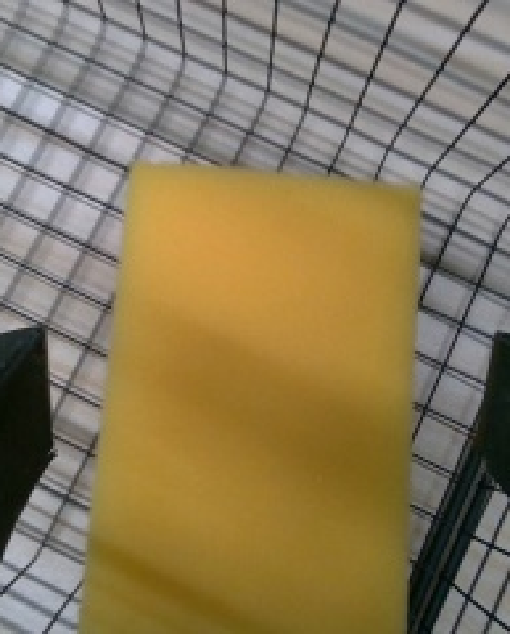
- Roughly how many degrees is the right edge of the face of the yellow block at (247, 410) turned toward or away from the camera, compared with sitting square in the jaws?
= 3 degrees toward
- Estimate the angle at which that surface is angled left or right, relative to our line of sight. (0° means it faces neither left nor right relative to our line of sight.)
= 2 degrees right
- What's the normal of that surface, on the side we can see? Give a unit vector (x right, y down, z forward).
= x=0.04, y=-0.15, z=-0.99
